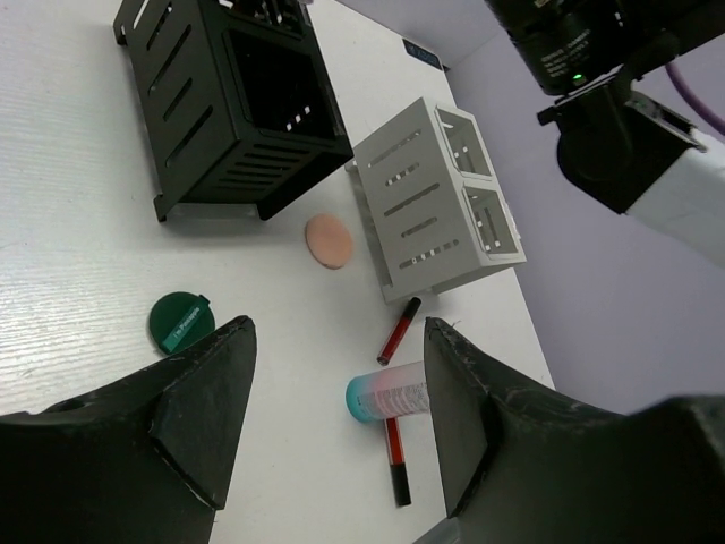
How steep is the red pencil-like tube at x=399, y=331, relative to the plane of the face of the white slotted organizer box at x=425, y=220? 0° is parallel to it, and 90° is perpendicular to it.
56 deg
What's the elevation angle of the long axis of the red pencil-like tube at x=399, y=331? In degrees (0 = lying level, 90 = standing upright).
2 deg
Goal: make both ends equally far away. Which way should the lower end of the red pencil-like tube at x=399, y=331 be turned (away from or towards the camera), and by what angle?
Turn it away from the camera by 39 deg
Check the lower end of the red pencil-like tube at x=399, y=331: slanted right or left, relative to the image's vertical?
Left
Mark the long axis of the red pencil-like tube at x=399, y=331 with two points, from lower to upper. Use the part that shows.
x=381, y=364 and x=417, y=298
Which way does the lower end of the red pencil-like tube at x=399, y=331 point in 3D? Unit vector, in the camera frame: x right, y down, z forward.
(-0.43, 0.60, -0.67)
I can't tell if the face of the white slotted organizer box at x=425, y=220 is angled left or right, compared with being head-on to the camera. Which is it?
Left
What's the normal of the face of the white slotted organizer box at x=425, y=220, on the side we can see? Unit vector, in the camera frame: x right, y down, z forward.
(-0.68, 0.07, -0.73)
